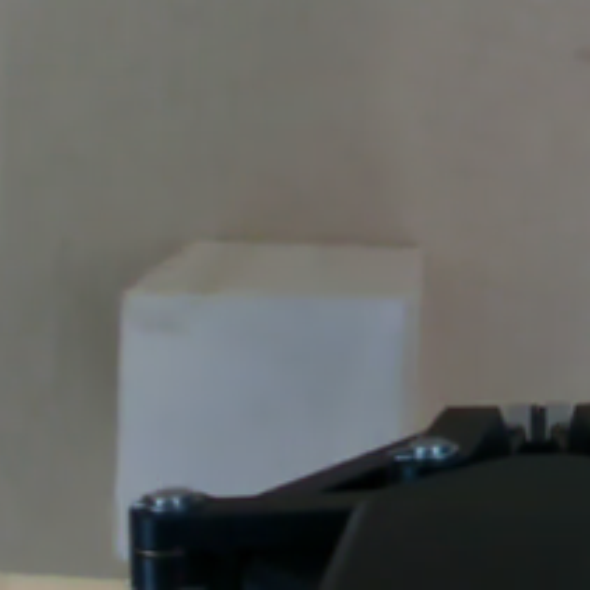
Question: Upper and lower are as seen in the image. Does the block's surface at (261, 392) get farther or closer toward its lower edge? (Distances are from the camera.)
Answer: Farther

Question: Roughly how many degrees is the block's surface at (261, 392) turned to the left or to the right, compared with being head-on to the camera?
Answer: 10° left

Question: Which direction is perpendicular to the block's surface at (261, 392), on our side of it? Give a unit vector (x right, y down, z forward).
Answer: x=-0.15, y=0.17, z=-0.97

